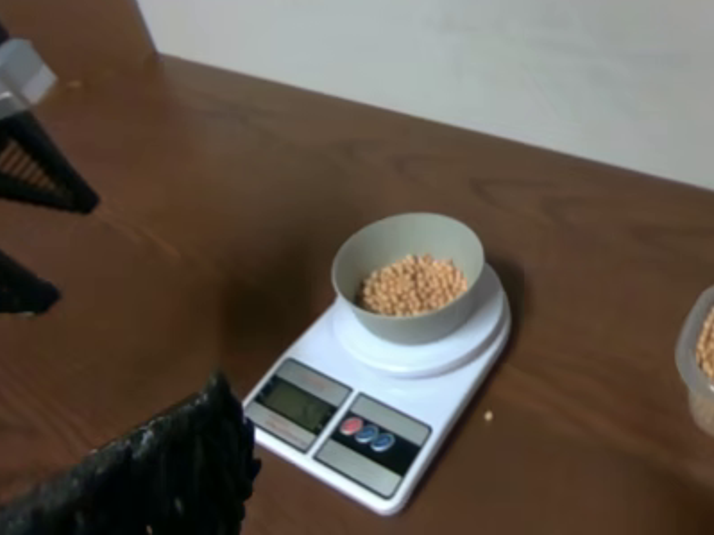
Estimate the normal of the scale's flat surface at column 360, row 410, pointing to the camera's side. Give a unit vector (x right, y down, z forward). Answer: (-0.27, -0.65, -0.72)
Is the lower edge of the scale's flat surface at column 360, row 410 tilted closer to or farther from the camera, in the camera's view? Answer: Closer to the camera.
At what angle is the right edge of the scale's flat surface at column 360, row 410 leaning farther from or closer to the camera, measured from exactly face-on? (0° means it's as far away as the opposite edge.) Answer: 18 deg closer to the camera.
